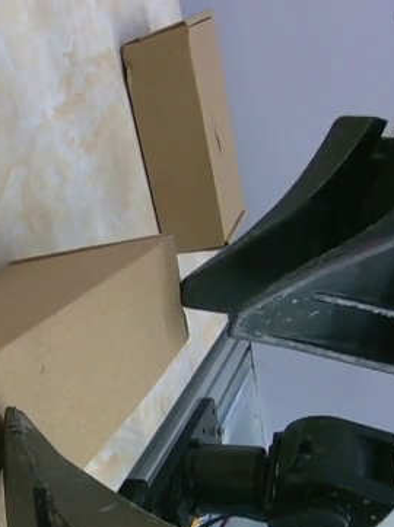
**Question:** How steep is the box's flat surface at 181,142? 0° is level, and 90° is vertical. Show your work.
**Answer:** Normal (right, down, forward): [-0.13, 0.35, -0.93]
Up: [0.96, -0.10, -0.27]
Result: 85 deg

